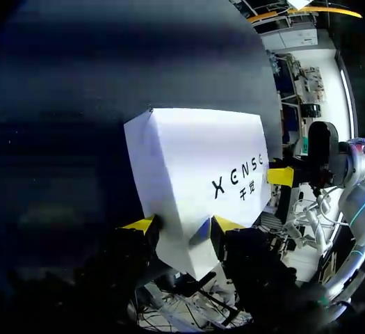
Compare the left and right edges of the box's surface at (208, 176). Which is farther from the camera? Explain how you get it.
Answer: Normal (right, down, forward): (0.60, -0.02, -0.80)
Result: the right edge
